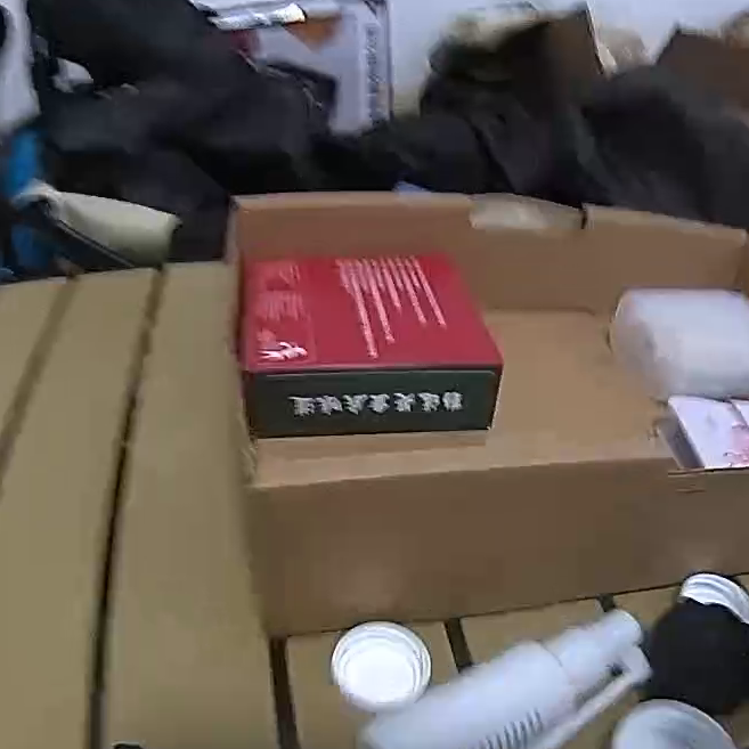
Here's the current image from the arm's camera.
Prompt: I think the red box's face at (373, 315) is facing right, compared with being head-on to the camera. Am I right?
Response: yes

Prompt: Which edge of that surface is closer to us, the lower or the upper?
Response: the lower edge

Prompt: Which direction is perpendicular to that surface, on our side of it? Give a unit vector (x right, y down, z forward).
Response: [0.09, -0.81, -0.57]

